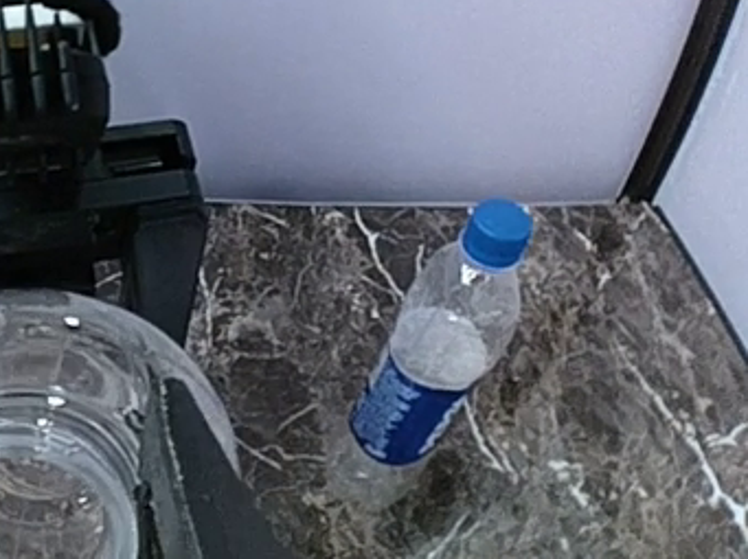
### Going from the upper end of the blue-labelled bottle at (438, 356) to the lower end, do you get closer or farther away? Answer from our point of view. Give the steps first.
Ends: lower (354, 505); upper (508, 201)
Axis, upper to lower (right, down, forward): [-0.27, 0.74, 0.61]
Result: Farther away.

